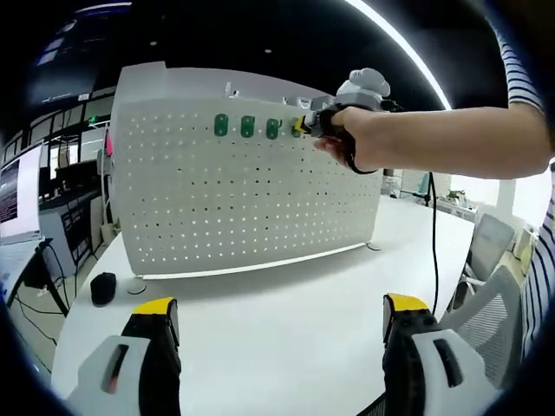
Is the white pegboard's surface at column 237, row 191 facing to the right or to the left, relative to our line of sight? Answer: To the right.
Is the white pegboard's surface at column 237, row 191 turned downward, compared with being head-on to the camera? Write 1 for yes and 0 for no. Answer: 1
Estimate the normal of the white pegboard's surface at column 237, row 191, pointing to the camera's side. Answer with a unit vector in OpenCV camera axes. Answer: [0.40, 0.25, -0.88]
